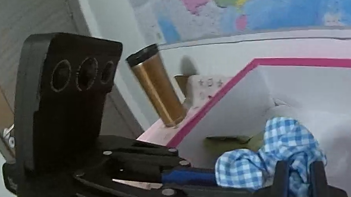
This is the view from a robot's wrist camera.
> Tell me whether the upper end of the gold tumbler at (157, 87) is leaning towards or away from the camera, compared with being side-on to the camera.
towards
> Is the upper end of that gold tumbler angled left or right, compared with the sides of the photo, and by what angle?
left by 30 degrees
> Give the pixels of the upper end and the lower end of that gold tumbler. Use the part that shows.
(137, 50) and (179, 123)
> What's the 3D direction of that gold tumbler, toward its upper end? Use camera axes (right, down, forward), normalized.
(-0.48, -0.78, -0.41)
